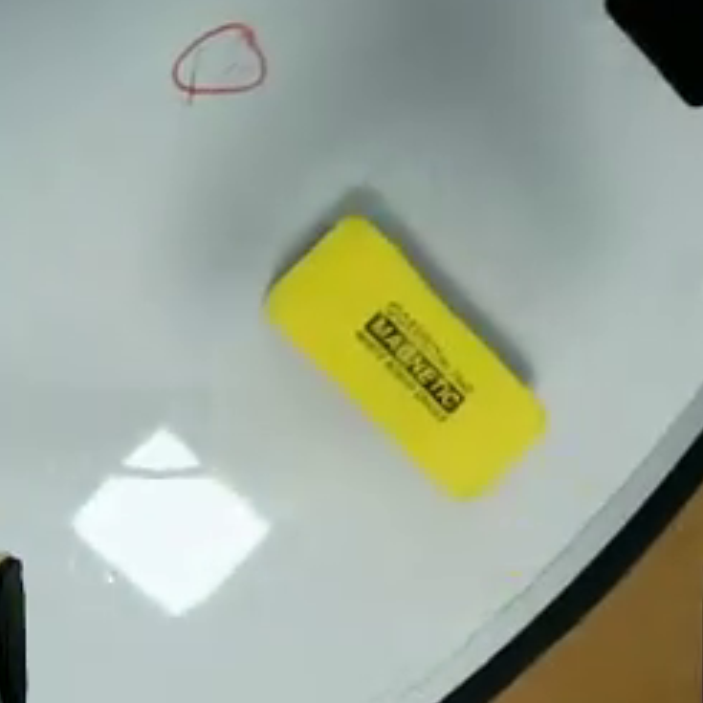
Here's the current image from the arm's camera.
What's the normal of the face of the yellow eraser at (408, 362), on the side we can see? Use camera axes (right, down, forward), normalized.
x=0.10, y=0.11, z=-0.99
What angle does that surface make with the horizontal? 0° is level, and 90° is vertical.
1°.
